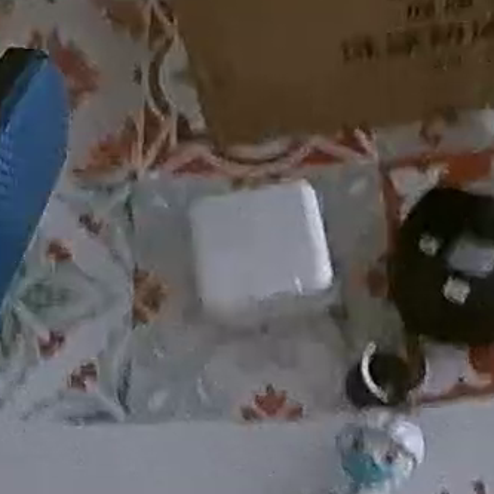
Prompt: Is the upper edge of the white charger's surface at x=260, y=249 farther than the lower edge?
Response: Yes.

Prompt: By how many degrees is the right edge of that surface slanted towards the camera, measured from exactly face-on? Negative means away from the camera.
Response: 11

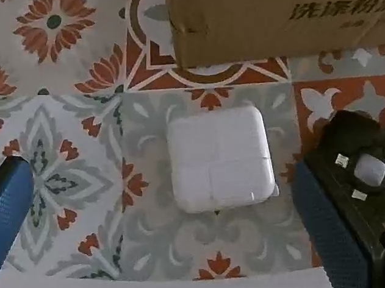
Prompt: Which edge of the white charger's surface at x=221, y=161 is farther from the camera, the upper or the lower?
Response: Upper.

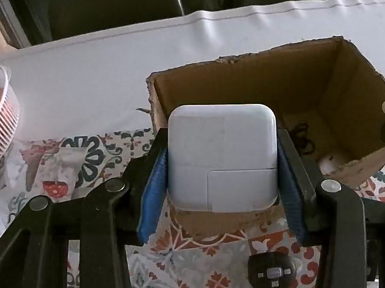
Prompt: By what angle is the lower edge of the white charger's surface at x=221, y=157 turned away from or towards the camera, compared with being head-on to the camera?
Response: 0°.

